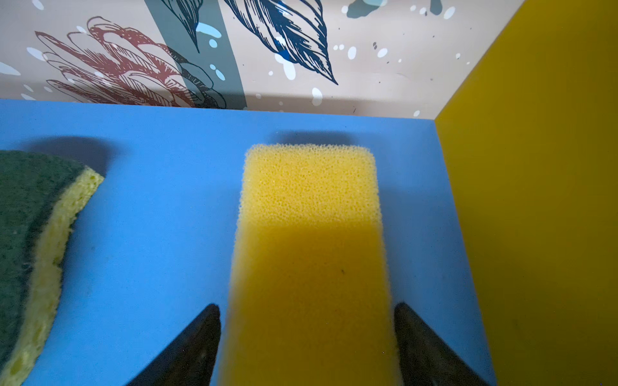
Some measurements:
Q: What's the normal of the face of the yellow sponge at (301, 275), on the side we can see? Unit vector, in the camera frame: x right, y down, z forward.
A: [0.02, -0.39, -0.92]
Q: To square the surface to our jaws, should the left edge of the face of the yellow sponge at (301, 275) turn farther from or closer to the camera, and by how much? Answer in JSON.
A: {"turn": "farther", "degrees": 1}
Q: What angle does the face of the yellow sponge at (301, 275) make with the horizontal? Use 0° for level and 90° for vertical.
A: 1 deg
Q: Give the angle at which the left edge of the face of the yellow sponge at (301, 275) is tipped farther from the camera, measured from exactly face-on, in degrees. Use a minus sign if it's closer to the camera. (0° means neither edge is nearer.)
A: 0
